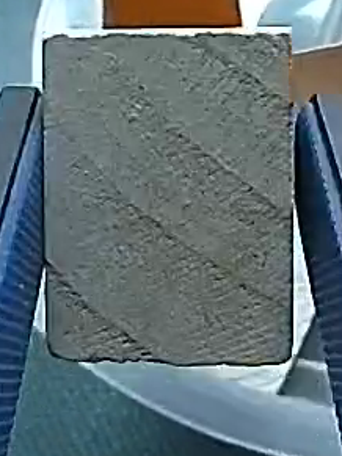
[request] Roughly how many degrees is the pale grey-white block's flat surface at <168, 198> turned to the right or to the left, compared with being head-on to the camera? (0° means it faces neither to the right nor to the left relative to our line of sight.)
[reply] To the left by 3°.
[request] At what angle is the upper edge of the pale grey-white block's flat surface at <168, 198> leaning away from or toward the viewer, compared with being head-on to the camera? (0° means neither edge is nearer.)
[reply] Toward the viewer by 7°.
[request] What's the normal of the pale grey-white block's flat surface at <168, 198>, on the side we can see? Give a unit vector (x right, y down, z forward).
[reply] (-0.06, 0.15, -0.99)
